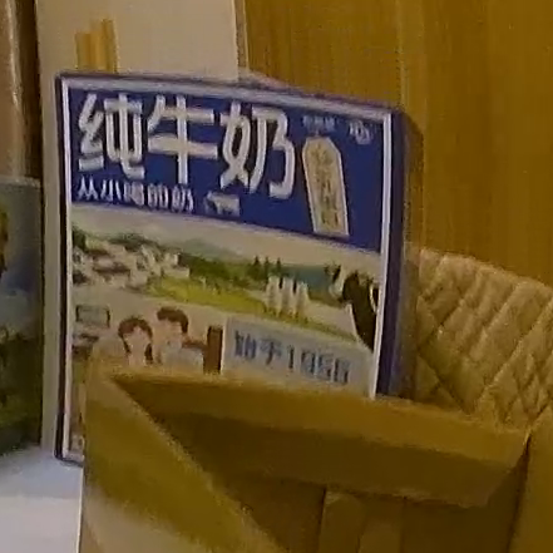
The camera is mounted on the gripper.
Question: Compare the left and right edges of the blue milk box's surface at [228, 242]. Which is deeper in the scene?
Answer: Left.

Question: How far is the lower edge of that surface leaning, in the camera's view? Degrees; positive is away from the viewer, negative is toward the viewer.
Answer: 0

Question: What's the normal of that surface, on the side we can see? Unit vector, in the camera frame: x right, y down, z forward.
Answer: [-0.28, 0.01, -0.96]

